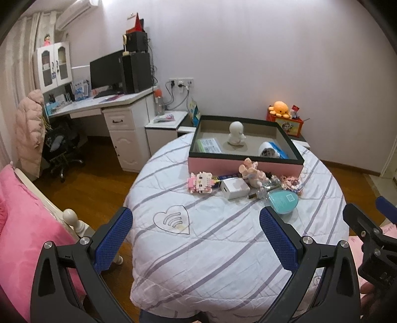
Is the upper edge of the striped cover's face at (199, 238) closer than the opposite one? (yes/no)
No

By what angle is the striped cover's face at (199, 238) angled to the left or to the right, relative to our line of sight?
0 degrees

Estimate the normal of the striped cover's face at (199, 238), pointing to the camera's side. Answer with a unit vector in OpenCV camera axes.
x=-0.01, y=-0.79, z=-0.61

